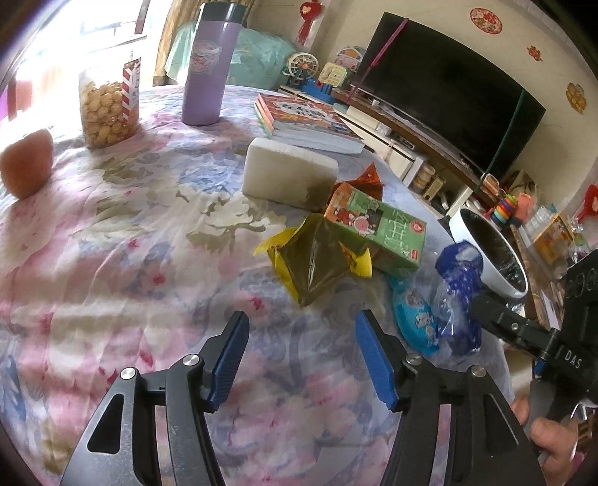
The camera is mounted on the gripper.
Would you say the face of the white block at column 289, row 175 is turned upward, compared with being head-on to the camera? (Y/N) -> N
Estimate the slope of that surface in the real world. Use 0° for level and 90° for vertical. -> 88 deg
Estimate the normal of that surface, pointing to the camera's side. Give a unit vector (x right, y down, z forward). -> [-0.01, 0.68, -0.73]
